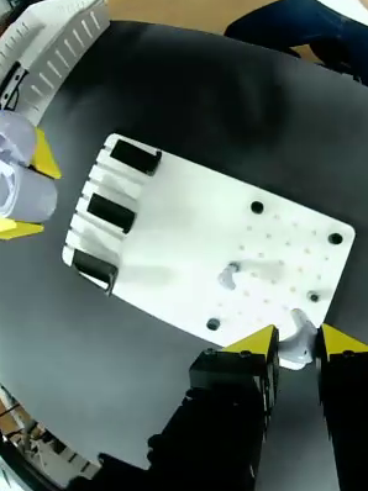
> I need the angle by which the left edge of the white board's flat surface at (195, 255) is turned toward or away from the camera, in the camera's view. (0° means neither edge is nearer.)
Away from the camera by 13 degrees
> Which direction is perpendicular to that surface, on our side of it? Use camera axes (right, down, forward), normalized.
x=-0.28, y=-0.03, z=-0.96
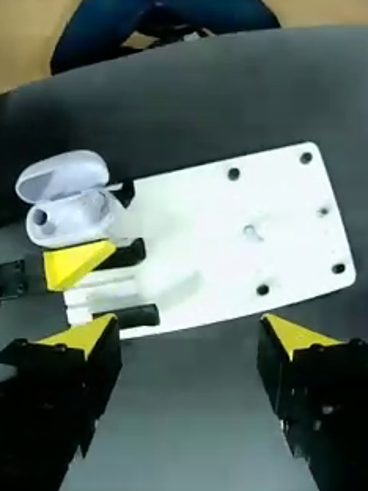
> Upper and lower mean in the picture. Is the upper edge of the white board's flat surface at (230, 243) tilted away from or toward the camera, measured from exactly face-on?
Away from the camera
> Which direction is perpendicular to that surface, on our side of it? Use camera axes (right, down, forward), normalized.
x=-0.10, y=-0.14, z=-0.98
